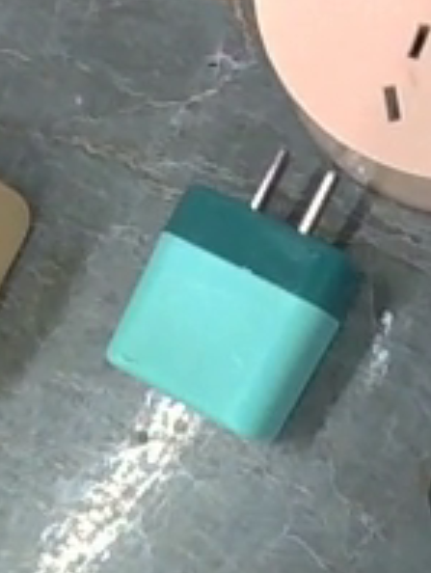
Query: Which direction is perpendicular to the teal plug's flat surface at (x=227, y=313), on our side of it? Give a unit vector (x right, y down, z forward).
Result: x=-0.26, y=-0.16, z=-0.95
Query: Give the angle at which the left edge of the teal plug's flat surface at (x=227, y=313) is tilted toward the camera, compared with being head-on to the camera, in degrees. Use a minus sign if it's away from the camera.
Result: -15
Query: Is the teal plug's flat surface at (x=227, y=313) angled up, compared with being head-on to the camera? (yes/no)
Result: Yes.
